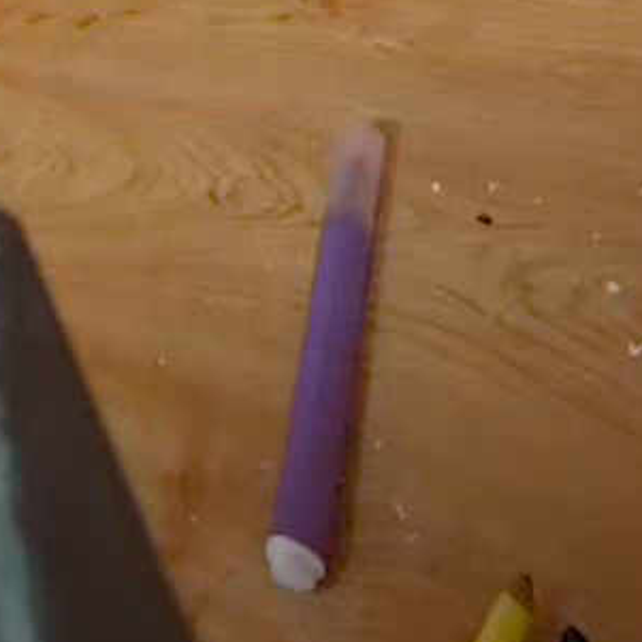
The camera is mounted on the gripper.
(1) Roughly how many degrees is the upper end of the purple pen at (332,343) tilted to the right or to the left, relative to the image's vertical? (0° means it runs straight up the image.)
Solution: right by 8 degrees
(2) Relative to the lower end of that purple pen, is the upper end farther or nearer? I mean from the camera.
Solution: farther
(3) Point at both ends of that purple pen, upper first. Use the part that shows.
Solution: (364,121) and (296,592)
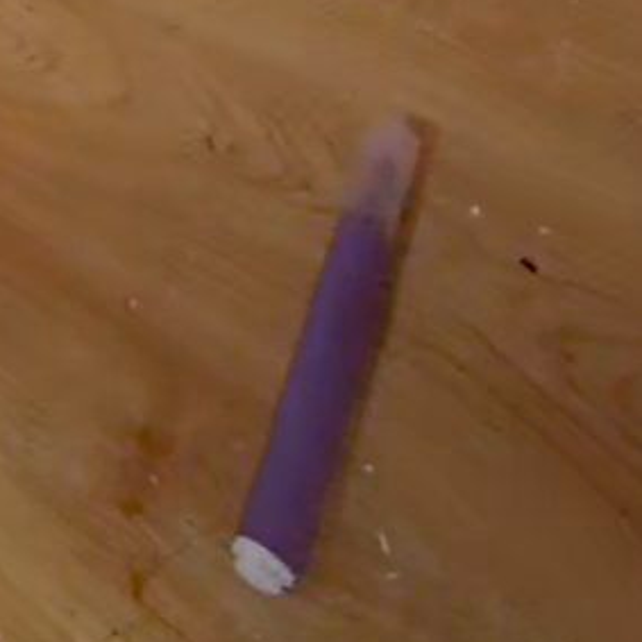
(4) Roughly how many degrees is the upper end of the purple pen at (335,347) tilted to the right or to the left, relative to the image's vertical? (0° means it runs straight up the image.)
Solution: right by 17 degrees
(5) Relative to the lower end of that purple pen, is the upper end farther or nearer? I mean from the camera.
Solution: farther
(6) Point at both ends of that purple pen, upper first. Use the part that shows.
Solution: (403,118) and (261,593)
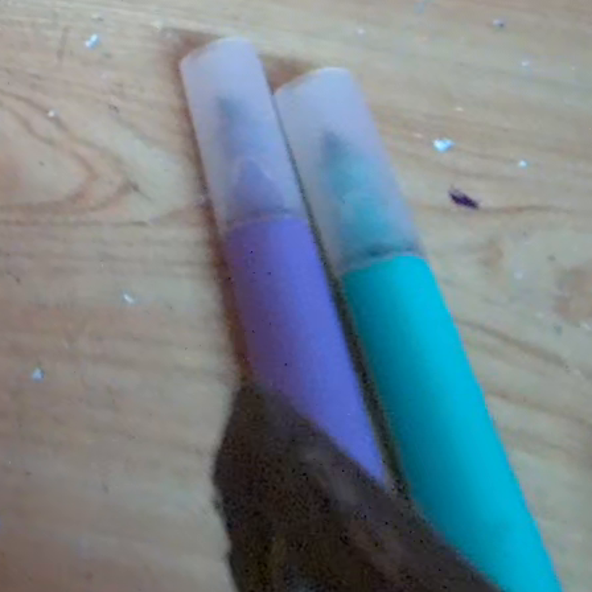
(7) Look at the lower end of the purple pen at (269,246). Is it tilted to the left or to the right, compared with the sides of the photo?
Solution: right
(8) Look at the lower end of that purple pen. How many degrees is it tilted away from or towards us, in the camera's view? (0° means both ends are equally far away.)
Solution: towards by 23 degrees
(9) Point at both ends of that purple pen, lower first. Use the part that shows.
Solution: (347,485) and (204,43)
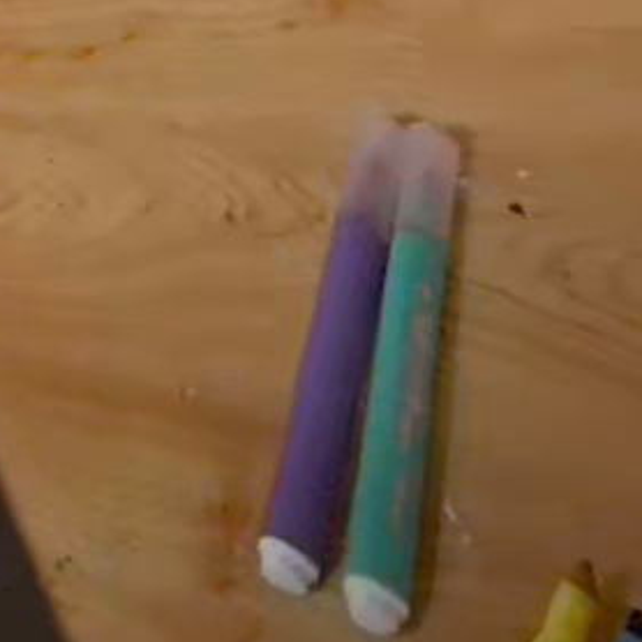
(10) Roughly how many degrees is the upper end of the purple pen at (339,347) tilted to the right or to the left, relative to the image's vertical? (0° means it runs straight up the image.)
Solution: right by 11 degrees
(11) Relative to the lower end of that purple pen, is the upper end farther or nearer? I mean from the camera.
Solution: farther
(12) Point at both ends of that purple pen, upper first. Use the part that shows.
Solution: (384,121) and (291,595)
